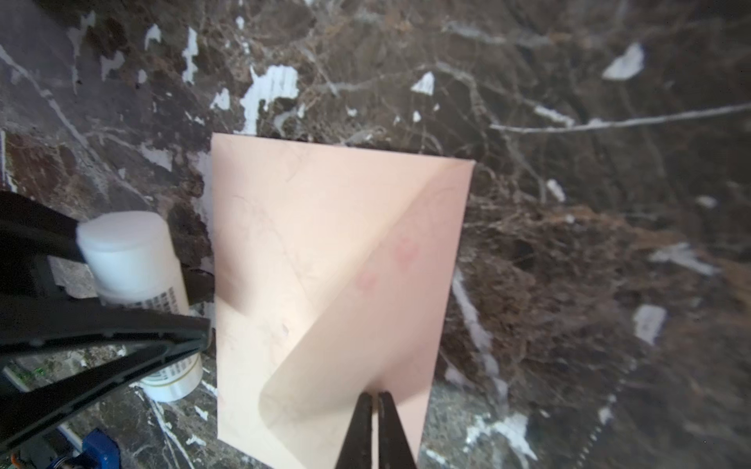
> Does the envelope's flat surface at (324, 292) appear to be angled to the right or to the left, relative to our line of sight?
to the left
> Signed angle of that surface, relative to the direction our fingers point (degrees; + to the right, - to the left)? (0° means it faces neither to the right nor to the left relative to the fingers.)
-21
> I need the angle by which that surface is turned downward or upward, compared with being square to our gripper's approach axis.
15 degrees upward
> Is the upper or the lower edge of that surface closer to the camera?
the upper edge
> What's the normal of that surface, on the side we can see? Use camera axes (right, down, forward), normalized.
(-0.33, 0.20, -0.92)
